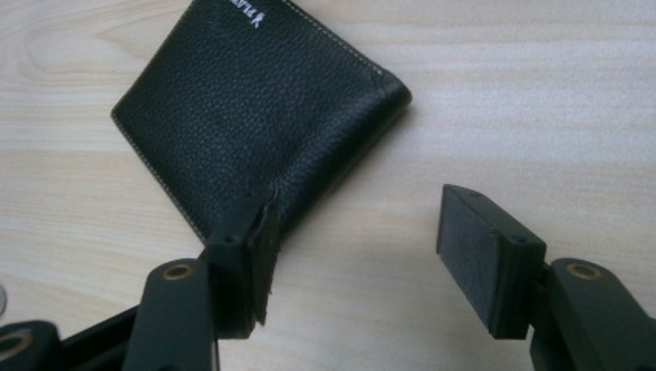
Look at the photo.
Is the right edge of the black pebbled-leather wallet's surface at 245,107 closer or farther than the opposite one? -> Closer.
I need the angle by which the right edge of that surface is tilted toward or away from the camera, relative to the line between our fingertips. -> Toward the camera by 21°.
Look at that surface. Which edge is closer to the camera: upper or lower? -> The lower edge.
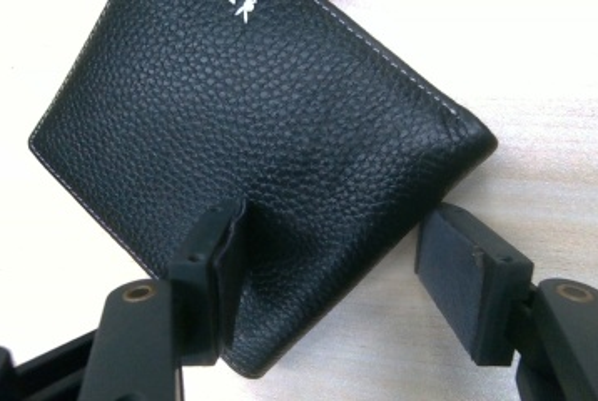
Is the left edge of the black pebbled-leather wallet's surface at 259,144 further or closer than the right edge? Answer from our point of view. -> Further.
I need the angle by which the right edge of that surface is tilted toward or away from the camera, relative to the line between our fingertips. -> Toward the camera by 16°.
